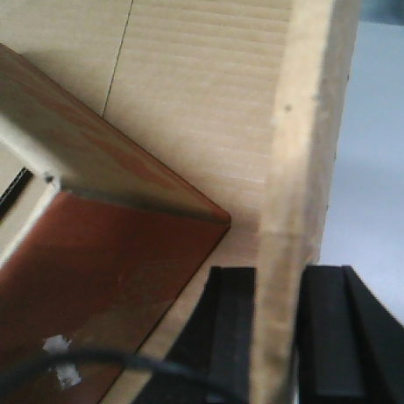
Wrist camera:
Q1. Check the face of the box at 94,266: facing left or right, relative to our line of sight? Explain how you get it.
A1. Normal (right, down, forward): [0.68, 0.57, -0.46]
Result: right

